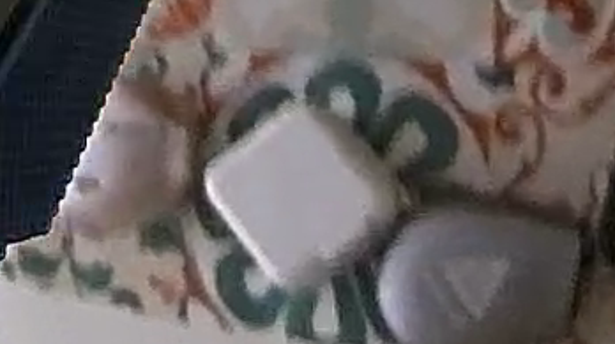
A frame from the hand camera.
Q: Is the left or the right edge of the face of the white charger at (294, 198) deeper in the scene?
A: The left edge
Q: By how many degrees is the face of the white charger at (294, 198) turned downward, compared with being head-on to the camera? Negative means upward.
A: -4
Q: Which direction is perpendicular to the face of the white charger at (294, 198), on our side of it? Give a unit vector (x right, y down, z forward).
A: (-0.37, -0.09, -0.92)
